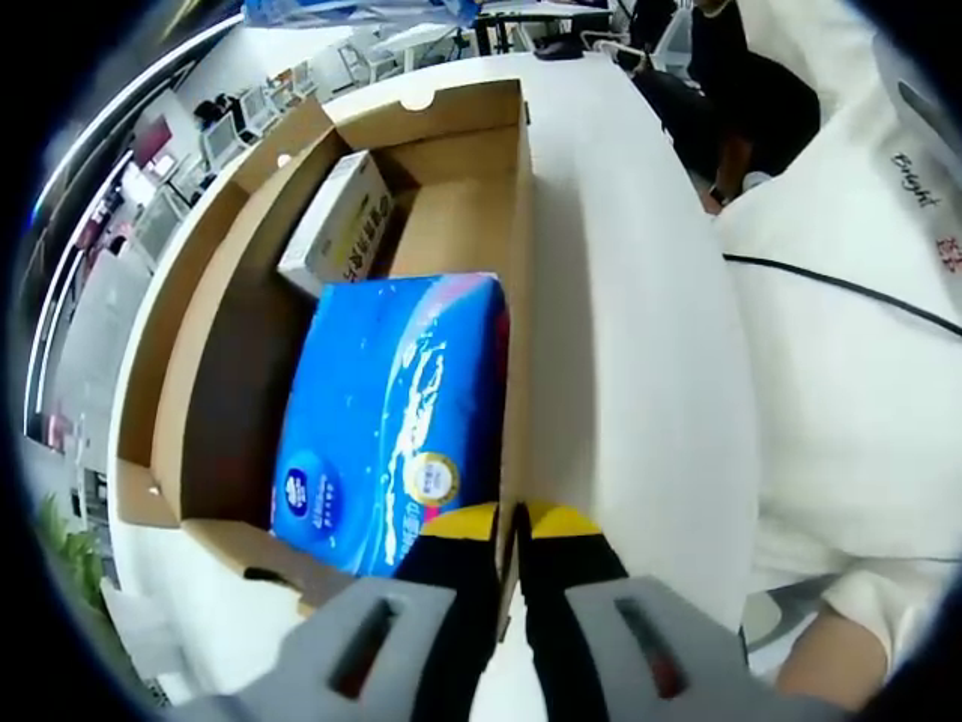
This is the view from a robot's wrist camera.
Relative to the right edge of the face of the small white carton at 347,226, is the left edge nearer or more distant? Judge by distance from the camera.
nearer
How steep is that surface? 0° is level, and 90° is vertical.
87°
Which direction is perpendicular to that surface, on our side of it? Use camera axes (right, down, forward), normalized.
x=0.97, y=0.01, z=-0.26
